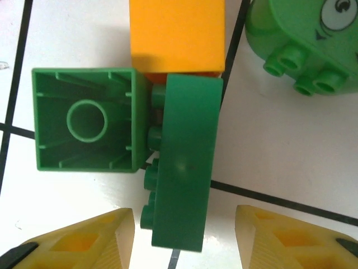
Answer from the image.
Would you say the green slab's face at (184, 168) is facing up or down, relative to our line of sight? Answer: Down.
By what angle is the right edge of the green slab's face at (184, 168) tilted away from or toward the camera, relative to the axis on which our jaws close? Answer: 0 deg.
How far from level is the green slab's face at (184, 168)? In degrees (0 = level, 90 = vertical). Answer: 3 deg.
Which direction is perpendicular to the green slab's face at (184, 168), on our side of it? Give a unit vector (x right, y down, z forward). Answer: [-0.01, 0.13, -0.99]
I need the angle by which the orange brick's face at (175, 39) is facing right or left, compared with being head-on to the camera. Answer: Left by 6 deg.
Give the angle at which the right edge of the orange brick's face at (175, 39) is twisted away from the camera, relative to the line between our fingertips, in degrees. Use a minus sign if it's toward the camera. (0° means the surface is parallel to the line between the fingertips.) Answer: -4
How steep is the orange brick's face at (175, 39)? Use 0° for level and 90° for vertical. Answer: 2 deg.
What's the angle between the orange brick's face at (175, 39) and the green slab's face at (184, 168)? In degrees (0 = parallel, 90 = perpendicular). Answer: 5 deg.
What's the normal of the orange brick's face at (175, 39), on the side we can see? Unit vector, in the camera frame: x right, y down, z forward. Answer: [-0.08, 0.09, -0.99]
